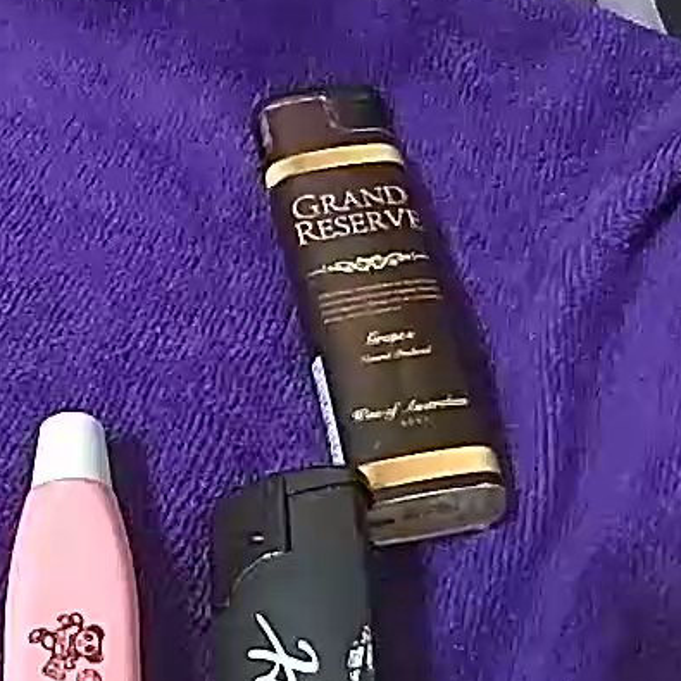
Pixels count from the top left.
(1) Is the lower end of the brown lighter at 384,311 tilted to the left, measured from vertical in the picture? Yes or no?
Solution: no
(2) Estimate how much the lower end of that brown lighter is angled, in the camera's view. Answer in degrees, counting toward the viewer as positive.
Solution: 34
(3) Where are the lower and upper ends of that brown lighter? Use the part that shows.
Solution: 454,539 and 303,86
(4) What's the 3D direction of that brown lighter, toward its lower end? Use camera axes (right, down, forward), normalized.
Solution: [0.24, 0.82, -0.52]
